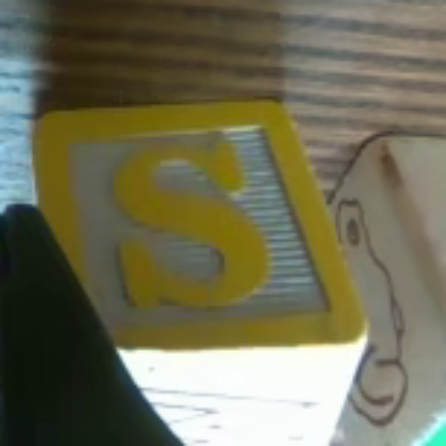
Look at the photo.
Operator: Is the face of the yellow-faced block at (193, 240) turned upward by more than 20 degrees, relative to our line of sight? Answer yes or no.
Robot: Yes
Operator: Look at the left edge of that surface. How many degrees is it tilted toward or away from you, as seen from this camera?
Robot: 8 degrees toward me
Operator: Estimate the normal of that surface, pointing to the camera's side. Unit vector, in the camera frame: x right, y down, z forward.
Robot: (0.13, -0.58, -0.80)
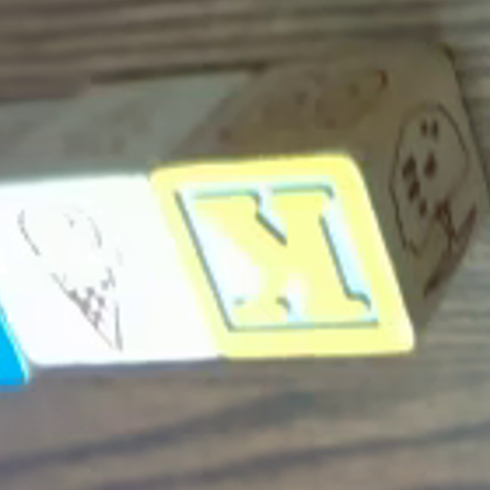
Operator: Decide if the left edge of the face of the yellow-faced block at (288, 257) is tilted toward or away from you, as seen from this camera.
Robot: Away from me
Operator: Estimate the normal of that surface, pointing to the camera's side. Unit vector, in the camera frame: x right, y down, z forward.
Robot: (-0.49, 0.55, -0.68)
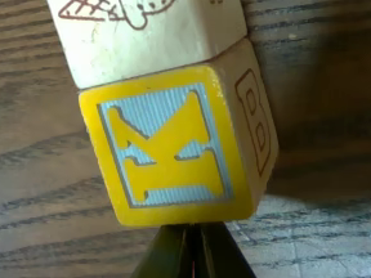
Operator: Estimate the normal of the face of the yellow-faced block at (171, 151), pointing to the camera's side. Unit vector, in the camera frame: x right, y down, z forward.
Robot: (-0.27, 0.34, -0.90)
